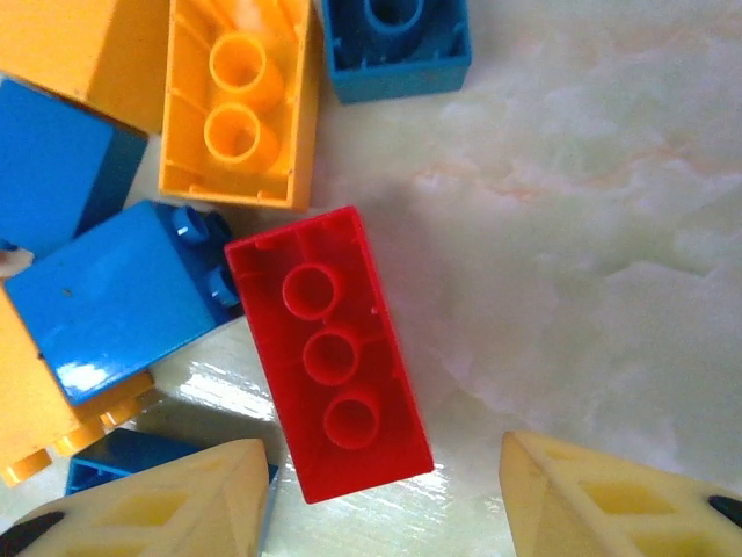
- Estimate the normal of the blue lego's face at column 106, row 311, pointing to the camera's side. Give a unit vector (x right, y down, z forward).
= (0.03, -0.01, -1.00)
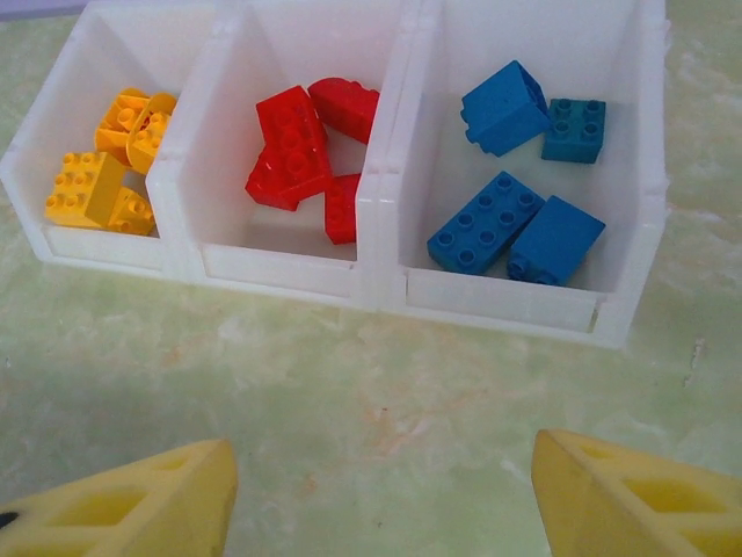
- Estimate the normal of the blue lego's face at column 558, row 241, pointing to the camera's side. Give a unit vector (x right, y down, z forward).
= (-0.20, -0.33, -0.92)
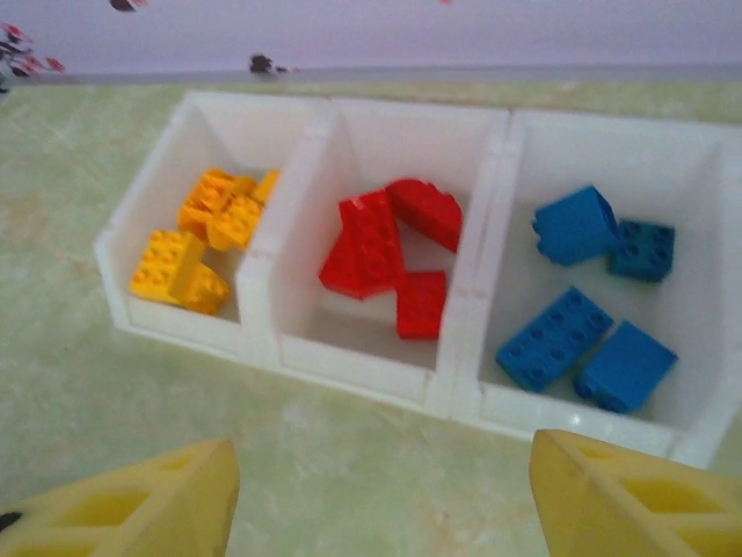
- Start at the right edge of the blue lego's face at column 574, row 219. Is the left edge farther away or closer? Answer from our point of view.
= farther away
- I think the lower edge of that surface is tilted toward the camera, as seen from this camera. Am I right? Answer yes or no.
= yes
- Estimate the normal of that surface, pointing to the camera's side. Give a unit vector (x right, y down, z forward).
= (-0.67, -0.27, -0.69)
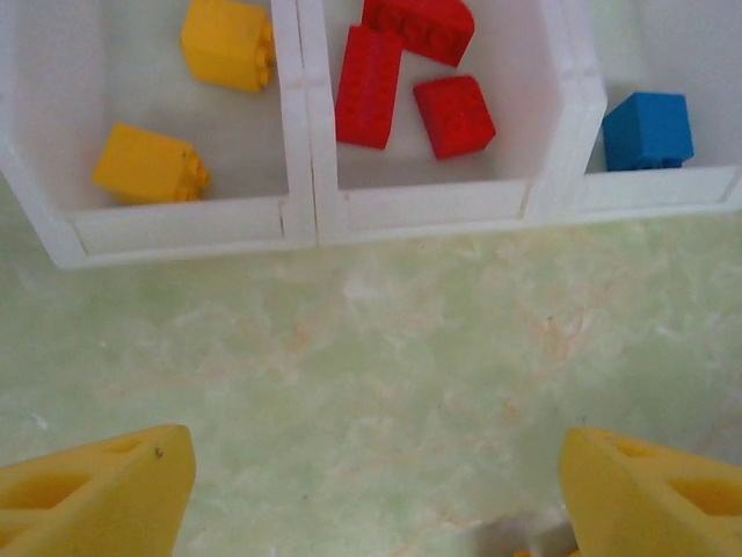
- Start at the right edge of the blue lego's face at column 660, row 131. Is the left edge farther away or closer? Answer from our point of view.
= closer
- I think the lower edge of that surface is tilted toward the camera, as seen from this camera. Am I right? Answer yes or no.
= yes
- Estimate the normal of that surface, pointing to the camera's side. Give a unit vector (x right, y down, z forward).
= (0.11, -0.16, -0.98)
